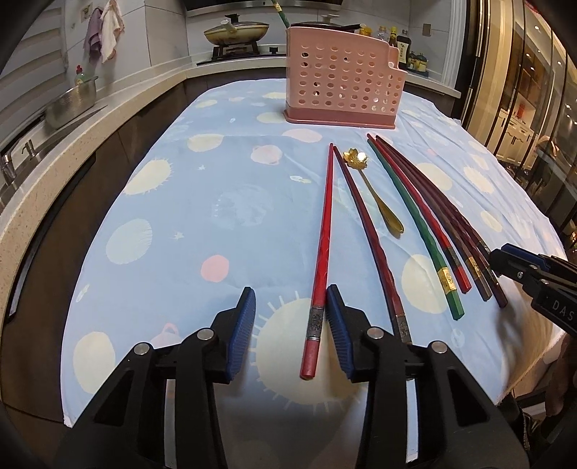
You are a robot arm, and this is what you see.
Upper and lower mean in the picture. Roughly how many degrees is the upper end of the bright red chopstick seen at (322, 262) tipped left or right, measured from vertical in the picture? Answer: 6° right
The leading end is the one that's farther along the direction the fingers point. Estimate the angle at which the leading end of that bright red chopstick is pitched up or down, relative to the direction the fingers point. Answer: 34° up
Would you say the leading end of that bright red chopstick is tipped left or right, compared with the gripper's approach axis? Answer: Right
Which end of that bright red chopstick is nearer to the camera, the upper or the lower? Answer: Lower
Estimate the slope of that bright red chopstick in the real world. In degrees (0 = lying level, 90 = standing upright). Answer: 1°
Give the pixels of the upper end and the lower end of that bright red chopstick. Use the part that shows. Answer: (331, 143) and (305, 380)
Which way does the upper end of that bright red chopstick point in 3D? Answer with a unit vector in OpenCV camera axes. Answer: (0.18, -0.74, 0.65)
